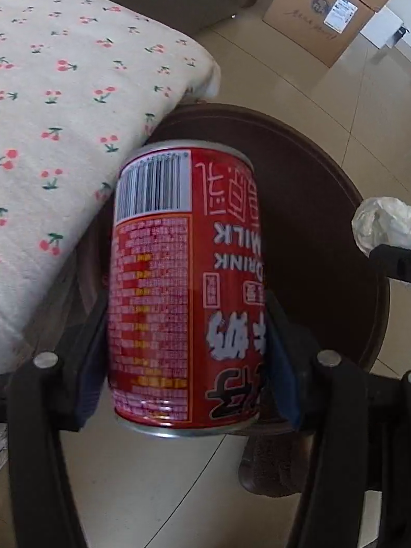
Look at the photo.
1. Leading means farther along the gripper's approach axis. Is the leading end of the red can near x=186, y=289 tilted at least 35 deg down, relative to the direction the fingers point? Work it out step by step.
Ends: upper x=181, y=140; lower x=191, y=436
Axis, lower to upper (right, down, forward): [-0.05, -0.99, 0.15]
Fingers: [-0.07, -0.43, 0.90]
Result: no
